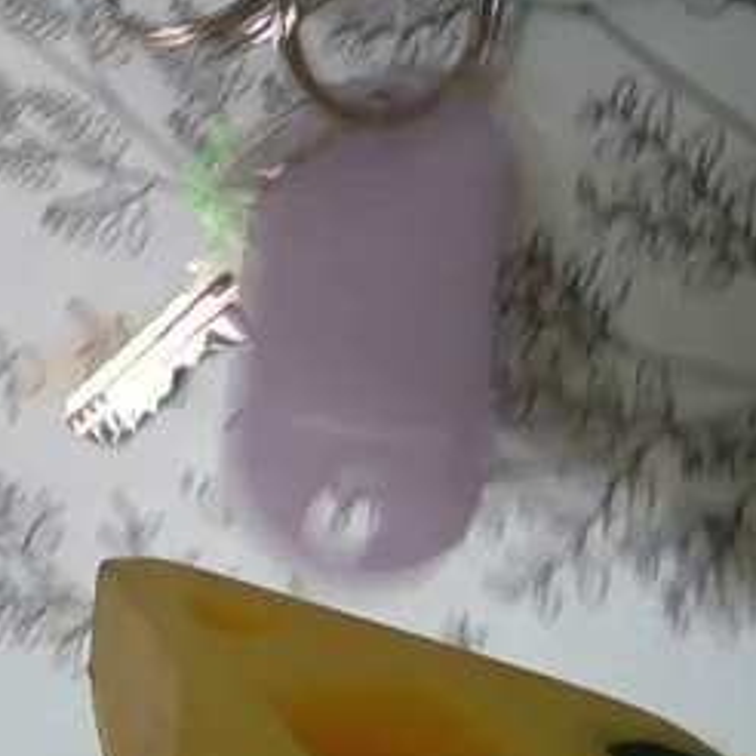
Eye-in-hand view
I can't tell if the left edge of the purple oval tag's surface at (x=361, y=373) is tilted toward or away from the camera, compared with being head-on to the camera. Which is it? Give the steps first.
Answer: Normal (right, down, forward): [-0.43, 0.13, -0.89]
Result: Away.
